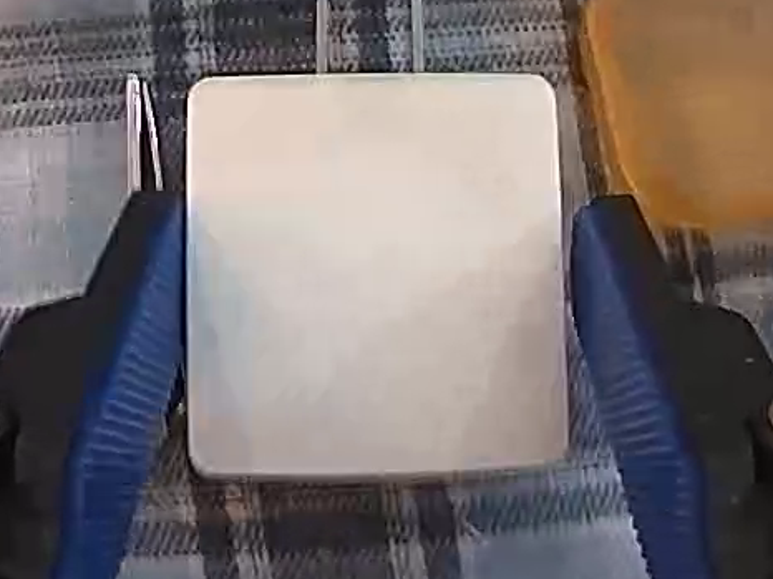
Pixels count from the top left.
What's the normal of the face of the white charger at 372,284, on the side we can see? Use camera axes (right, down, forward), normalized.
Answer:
x=0.02, y=0.01, z=-1.00
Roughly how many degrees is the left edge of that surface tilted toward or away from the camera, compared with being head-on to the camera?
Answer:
0 degrees
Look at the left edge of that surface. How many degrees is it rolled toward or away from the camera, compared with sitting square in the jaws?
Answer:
0 degrees
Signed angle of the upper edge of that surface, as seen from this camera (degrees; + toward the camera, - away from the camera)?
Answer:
0
